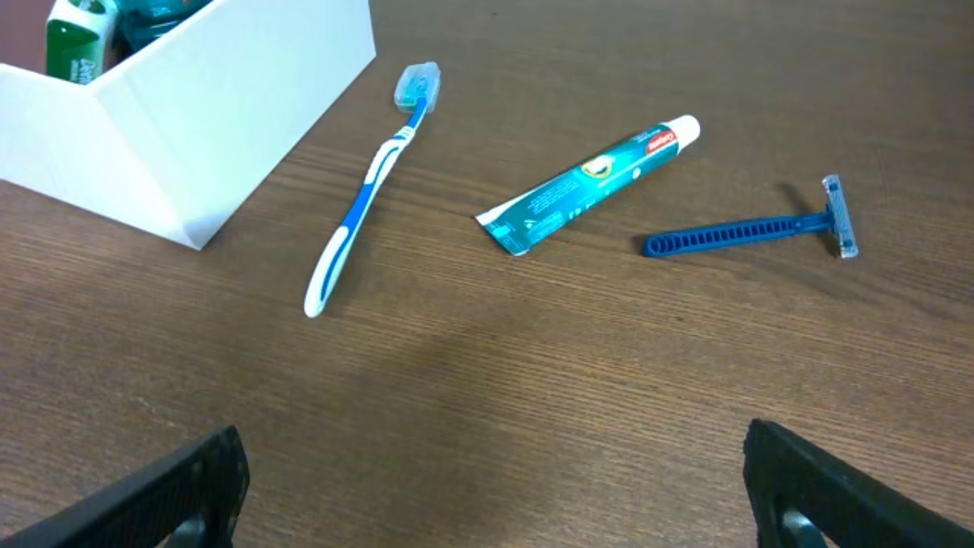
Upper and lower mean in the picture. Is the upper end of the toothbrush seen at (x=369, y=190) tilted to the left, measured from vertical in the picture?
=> No.
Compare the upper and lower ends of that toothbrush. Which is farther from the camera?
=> The upper end.
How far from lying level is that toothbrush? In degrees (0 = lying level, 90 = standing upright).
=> 2 degrees.
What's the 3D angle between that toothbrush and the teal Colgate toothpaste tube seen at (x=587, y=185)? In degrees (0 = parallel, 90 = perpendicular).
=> 45 degrees.
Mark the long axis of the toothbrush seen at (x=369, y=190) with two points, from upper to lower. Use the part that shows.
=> (x=436, y=64) and (x=303, y=314)
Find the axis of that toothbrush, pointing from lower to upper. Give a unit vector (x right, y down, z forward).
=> x=0.21, y=-0.78, z=0.59
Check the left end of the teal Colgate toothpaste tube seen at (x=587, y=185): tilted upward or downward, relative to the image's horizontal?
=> Down.
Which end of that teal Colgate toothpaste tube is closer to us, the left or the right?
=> The left end.
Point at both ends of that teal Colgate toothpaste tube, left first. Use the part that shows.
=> (x=489, y=242) and (x=697, y=122)
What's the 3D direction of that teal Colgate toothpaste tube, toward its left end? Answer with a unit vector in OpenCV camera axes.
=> x=-0.83, y=0.50, z=-0.25
